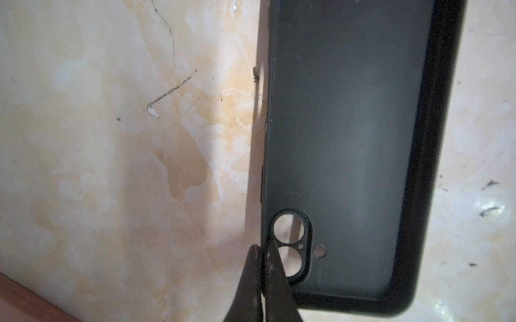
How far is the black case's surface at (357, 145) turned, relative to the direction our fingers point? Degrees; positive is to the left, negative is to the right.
4

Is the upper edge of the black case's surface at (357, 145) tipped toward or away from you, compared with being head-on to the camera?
Toward me.

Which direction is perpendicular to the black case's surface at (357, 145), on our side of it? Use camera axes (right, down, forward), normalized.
(-0.07, 0.24, -0.97)

